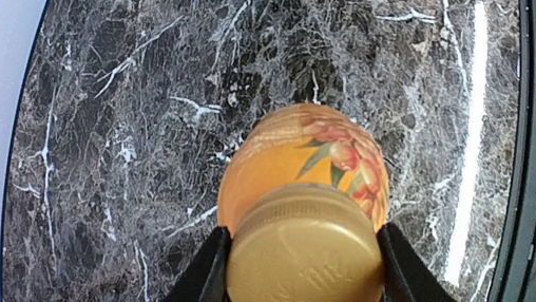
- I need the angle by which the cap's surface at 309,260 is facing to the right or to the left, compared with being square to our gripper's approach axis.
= 0 degrees.
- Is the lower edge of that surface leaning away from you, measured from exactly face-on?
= Yes.
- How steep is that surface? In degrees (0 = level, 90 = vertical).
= 17 degrees.
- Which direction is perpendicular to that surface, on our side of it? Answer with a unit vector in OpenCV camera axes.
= (-0.10, 0.24, -0.97)
